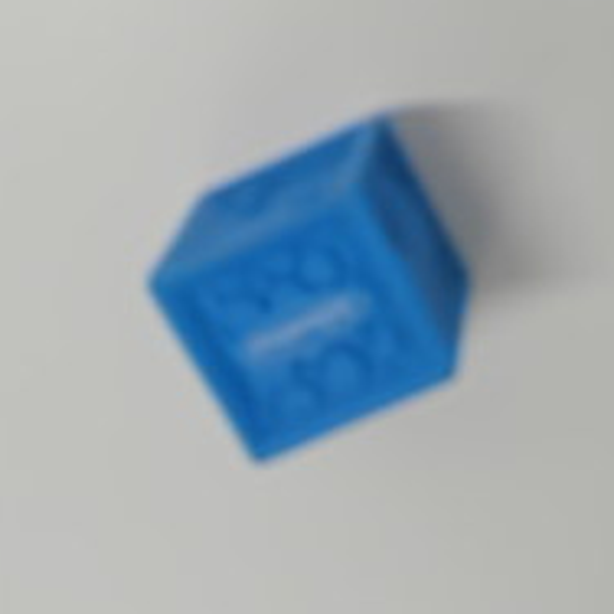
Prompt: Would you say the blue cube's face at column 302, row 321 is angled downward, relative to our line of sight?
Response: Yes.

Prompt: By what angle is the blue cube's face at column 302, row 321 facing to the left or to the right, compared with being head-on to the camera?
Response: Left by 9 degrees.

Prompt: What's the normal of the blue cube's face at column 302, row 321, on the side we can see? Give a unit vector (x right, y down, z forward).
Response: [-0.15, 0.38, -0.91]

